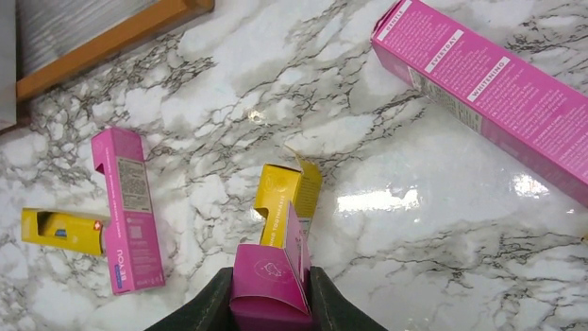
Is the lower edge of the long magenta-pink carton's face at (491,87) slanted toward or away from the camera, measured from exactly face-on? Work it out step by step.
Normal (right, down, forward): x=-0.46, y=-0.18, z=-0.87
Result: toward

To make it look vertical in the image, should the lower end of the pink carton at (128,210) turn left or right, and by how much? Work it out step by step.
Ends: lower (139,290); upper (117,127)
Result: turn it left by 8°

